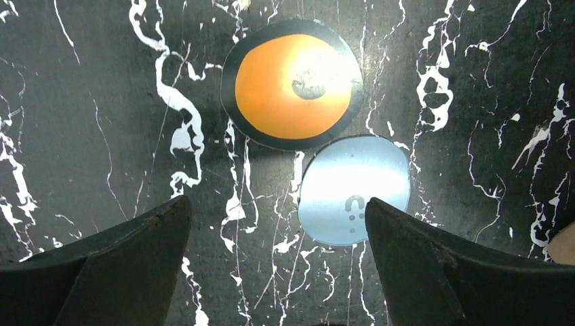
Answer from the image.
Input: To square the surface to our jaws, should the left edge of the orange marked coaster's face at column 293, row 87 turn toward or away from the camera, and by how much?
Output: Turn it away from the camera by 3 degrees
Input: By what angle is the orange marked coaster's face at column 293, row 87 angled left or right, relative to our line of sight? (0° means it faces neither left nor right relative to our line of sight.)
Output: Right by 5 degrees
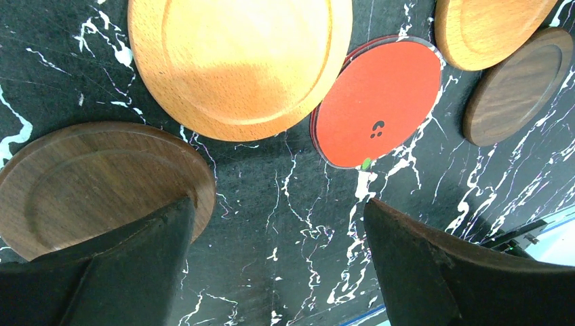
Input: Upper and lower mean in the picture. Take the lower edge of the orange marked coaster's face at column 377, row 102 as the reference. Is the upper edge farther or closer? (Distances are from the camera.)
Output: Closer
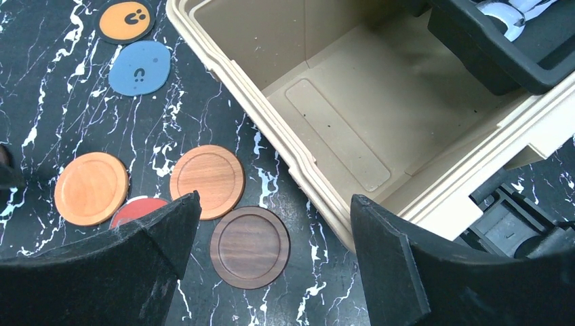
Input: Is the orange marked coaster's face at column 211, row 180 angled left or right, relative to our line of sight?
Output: Left
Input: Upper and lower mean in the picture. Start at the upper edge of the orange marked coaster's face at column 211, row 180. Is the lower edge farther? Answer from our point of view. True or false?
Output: False
